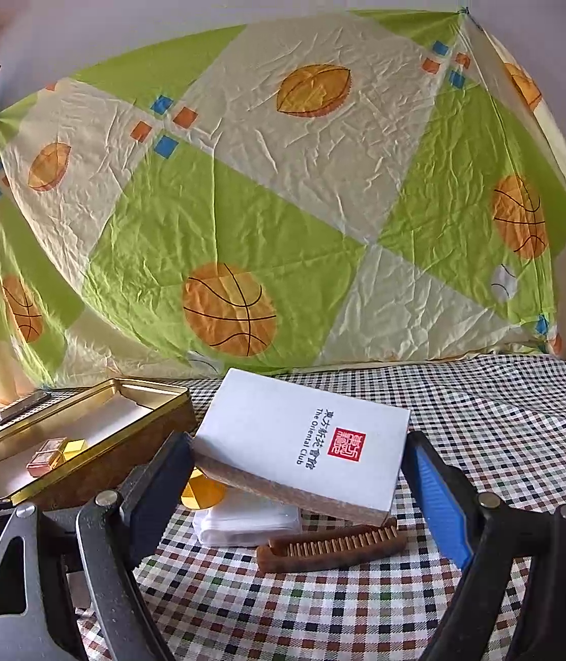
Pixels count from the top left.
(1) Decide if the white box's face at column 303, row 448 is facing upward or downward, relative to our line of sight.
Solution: Up.
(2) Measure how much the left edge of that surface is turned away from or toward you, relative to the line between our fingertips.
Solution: 7 degrees away.
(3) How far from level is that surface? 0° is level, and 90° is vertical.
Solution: 33 degrees.
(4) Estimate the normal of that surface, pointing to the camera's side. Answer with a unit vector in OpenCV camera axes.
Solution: [-0.14, -0.69, -0.70]
